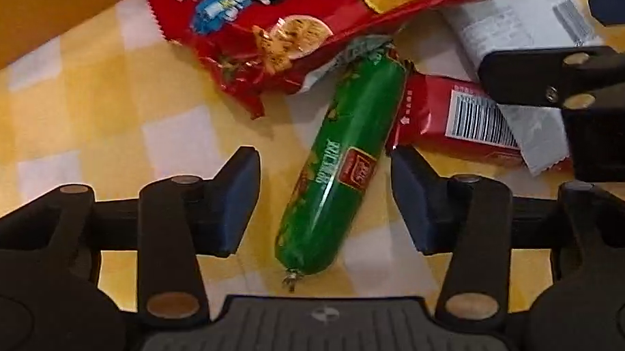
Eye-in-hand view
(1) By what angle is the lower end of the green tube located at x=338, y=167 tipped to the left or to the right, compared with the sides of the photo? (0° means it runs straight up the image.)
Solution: Left by 23 deg
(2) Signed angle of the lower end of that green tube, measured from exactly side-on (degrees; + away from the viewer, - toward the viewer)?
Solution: -8
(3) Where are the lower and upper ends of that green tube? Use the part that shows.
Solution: x=286, y=287 and x=388, y=46
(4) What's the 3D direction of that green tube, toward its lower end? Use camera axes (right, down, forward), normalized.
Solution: (-0.39, 0.92, -0.09)
